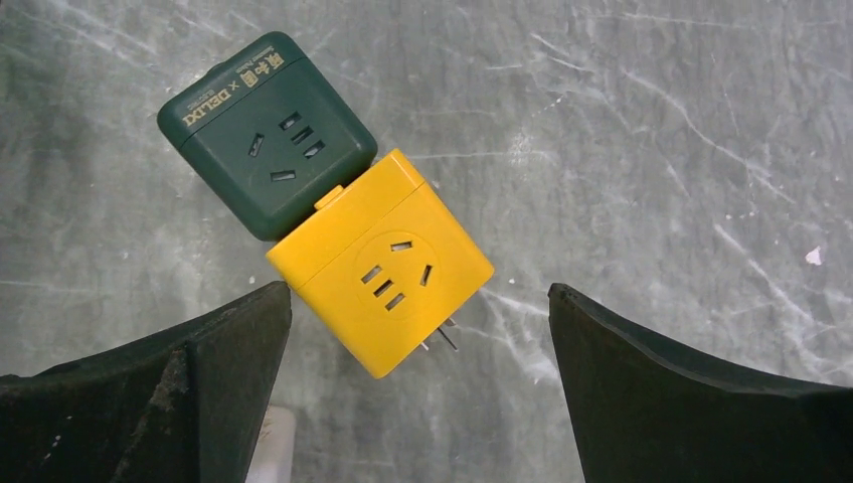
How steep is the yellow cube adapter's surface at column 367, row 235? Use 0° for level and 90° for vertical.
7°.

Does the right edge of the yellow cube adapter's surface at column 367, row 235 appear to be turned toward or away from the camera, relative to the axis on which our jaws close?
Away.

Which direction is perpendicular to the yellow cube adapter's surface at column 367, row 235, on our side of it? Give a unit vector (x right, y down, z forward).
x=0.25, y=0.00, z=-0.97

